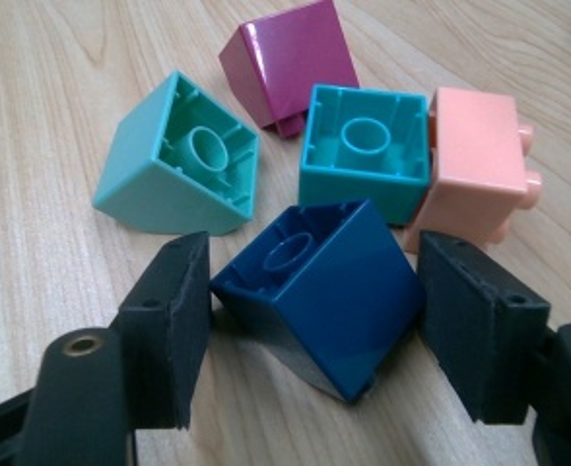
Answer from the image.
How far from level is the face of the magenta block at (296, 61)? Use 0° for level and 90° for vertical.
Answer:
42°
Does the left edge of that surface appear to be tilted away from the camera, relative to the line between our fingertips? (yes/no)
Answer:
no
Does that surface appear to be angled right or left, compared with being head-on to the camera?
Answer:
right
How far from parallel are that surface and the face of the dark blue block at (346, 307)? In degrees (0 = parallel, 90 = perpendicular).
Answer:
15°
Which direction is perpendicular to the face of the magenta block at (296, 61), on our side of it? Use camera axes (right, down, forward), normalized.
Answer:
x=0.33, y=0.12, z=-0.94
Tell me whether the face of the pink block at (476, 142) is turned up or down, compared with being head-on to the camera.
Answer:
up
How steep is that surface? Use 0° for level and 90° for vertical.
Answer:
3°
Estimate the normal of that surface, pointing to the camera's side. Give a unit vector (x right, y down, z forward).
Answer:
x=-0.01, y=-0.49, z=-0.87
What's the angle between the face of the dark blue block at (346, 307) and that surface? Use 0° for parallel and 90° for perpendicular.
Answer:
44°
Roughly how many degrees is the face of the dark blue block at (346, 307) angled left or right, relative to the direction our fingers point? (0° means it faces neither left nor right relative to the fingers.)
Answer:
right by 33°
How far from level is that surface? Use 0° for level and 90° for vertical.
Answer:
45°
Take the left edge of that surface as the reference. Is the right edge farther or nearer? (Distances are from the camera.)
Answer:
farther
